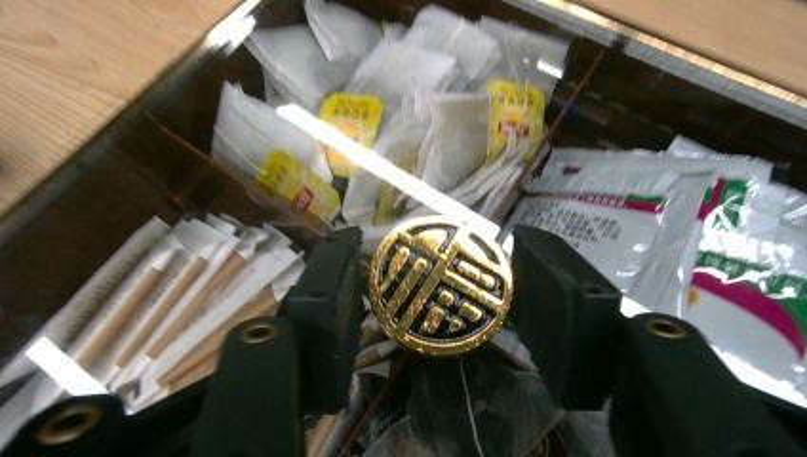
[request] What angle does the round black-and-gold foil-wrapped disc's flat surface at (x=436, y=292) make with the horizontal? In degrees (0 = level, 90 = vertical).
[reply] 3 degrees
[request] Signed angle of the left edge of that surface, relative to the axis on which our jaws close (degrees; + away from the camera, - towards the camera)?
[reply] 3
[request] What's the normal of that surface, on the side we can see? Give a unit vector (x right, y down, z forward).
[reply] x=-0.04, y=-0.29, z=-0.96
